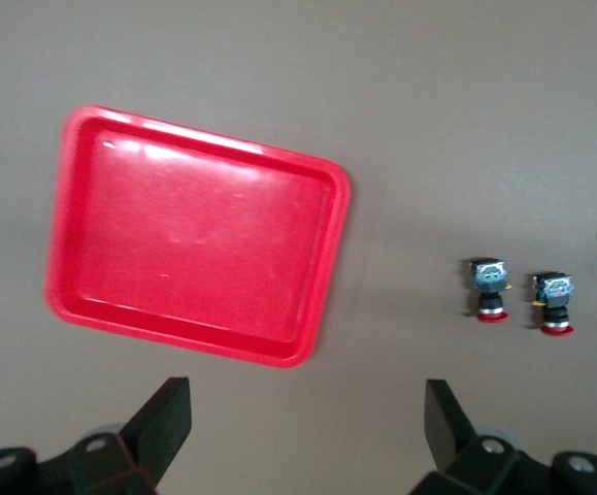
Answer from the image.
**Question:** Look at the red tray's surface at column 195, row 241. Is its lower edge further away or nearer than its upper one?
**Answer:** further away

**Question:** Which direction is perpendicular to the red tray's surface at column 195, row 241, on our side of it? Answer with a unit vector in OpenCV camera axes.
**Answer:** x=-0.06, y=0.17, z=-0.98

